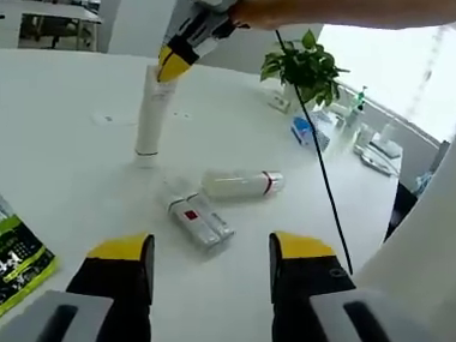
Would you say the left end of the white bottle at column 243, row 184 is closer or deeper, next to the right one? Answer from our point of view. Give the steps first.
Ends: left column 202, row 185; right column 283, row 182
Axis, right to left (right, down, forward): x=-0.87, y=0.00, z=-0.48
Result: closer
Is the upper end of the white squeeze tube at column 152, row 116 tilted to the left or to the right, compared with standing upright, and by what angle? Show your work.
Ends: upper column 163, row 66; lower column 142, row 166
Axis, lower to upper (right, down, forward): x=0.31, y=-0.78, z=-0.55
Up: x=0.35, y=-0.78, z=-0.51
Result: left by 3 degrees
